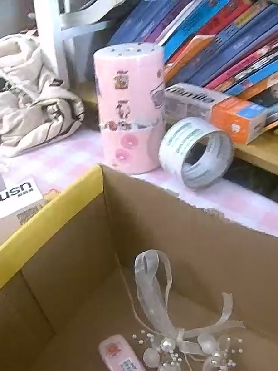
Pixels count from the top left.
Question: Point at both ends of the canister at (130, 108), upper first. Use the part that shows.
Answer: (126, 43) and (134, 174)

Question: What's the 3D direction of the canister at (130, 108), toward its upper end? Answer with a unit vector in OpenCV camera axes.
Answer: (-0.07, -0.82, -0.57)

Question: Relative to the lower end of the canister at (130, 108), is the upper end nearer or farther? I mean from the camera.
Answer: nearer

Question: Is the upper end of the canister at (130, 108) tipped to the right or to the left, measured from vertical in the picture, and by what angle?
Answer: 3 degrees left

